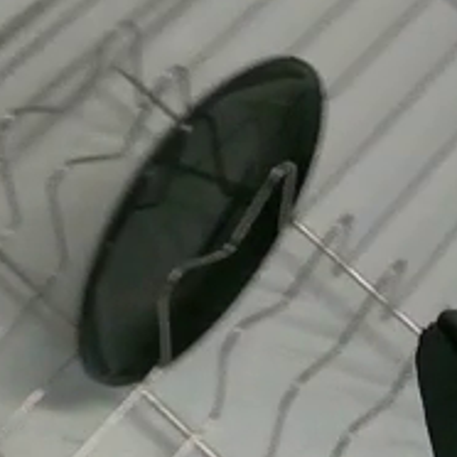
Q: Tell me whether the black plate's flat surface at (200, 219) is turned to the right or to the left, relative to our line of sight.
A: To the right.
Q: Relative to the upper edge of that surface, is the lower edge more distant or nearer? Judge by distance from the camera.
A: More distant.
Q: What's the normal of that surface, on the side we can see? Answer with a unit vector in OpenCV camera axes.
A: (0.62, 0.47, -0.63)
